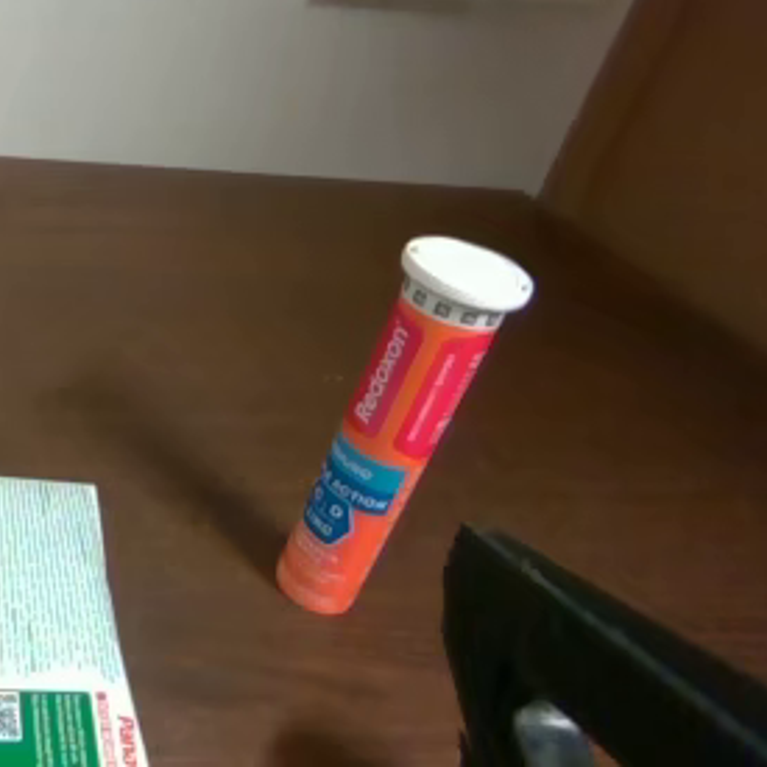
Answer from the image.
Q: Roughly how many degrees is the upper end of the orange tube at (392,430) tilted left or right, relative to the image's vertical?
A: 27° right.
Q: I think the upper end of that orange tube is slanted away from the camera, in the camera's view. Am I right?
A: No.
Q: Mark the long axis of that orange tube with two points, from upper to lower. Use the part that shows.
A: (484,251) and (301,605)
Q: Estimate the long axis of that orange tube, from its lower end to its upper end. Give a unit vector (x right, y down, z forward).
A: [0.35, -0.76, -0.55]
